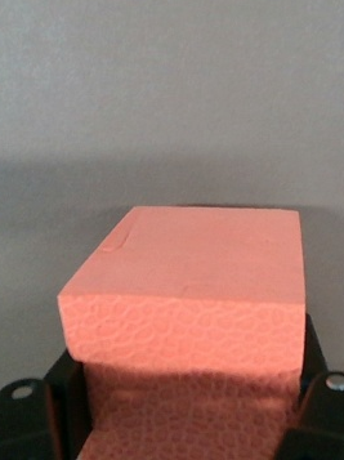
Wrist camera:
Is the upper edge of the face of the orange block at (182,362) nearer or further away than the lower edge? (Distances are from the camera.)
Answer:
nearer
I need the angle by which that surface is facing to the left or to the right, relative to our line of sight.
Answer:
left by 11 degrees
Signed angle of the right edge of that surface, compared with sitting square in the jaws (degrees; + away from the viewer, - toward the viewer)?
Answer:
-4
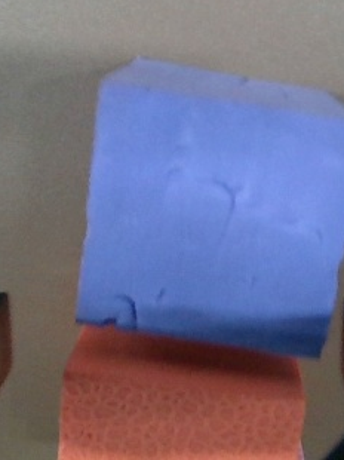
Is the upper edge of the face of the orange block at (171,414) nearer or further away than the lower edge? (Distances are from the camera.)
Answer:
nearer
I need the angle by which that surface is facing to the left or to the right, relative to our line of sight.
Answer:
left by 6 degrees
